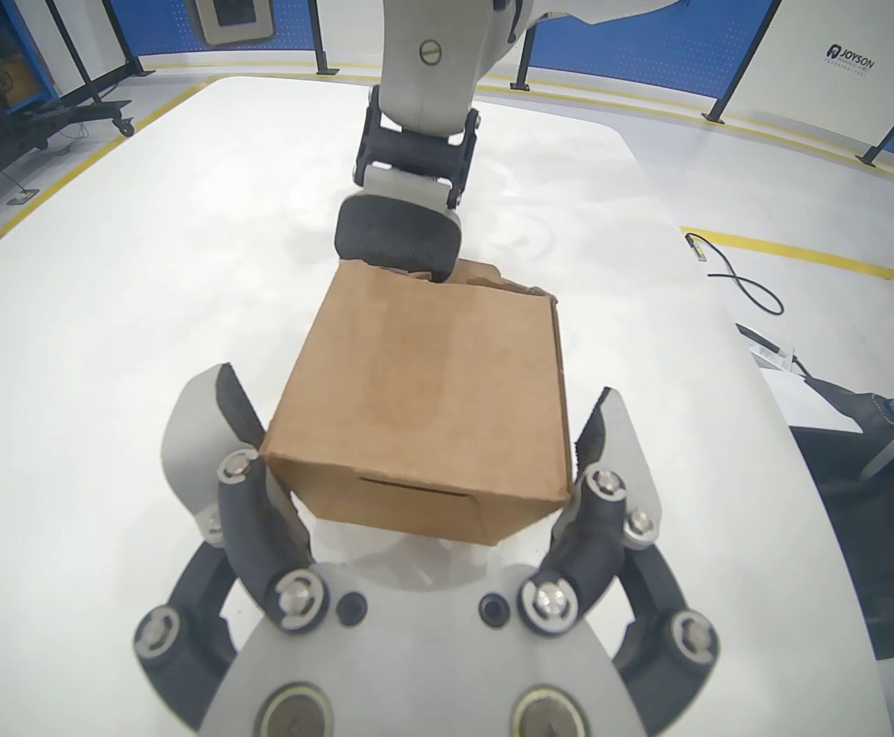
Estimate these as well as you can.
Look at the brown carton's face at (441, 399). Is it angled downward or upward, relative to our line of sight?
Up
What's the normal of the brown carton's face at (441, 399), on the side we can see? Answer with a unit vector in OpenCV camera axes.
[0.16, -0.55, -0.82]
